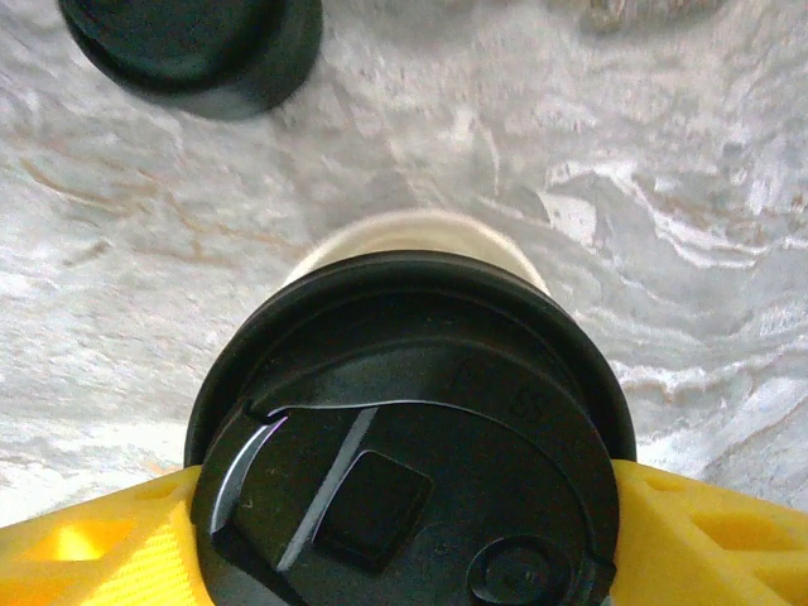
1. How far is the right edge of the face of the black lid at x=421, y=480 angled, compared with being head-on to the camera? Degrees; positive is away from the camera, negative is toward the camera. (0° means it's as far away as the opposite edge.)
3
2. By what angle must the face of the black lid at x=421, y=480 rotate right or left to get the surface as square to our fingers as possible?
turn it 1° left
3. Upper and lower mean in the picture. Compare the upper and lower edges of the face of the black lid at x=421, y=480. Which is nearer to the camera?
upper
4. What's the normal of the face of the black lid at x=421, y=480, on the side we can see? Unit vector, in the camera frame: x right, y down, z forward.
x=0.01, y=0.22, z=-0.97
